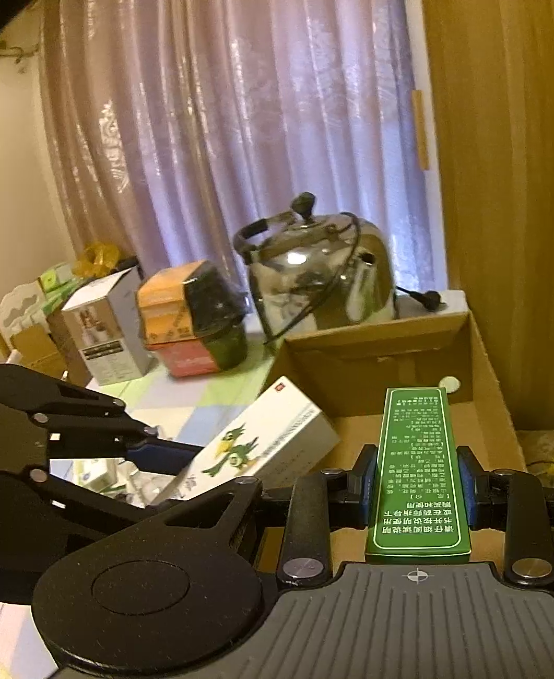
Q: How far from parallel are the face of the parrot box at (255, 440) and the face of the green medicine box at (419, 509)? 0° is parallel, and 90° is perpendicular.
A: 23 degrees
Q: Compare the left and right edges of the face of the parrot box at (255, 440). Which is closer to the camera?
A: right
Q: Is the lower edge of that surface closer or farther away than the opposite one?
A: closer
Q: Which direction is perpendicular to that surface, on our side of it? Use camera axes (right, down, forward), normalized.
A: [-0.47, -0.68, -0.56]
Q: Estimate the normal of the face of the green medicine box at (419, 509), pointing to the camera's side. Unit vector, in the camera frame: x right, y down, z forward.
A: [-0.20, -0.91, -0.37]
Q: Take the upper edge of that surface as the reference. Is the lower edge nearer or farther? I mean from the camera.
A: nearer
